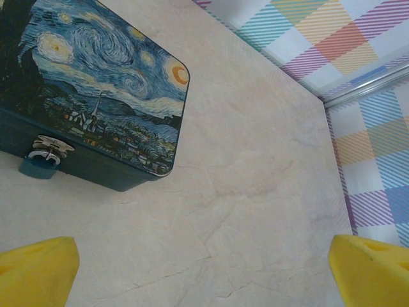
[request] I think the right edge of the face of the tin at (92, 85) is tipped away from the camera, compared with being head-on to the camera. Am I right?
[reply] Yes.
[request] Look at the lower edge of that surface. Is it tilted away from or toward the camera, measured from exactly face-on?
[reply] Toward the camera.
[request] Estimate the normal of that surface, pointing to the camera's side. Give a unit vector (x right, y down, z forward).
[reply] x=0.66, y=-0.28, z=-0.70
